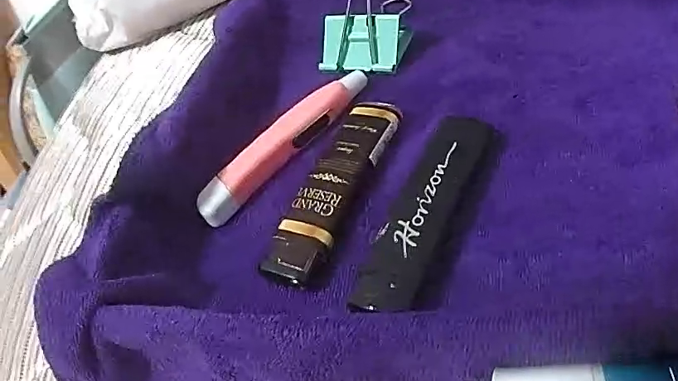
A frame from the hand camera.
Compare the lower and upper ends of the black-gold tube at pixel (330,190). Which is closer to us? lower
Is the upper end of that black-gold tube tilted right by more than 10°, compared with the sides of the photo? yes
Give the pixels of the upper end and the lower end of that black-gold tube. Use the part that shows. (383,99) and (285,286)
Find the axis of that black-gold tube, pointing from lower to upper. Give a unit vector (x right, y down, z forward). (0.42, -0.77, 0.49)
